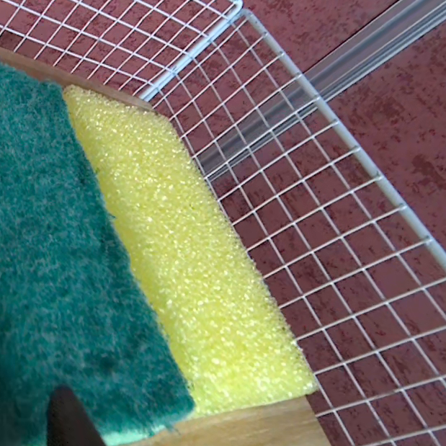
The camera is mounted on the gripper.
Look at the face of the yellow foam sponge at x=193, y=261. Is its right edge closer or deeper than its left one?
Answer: Deeper
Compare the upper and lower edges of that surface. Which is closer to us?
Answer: The lower edge
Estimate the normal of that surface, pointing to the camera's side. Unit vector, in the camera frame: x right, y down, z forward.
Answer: [0.76, -0.51, -0.40]
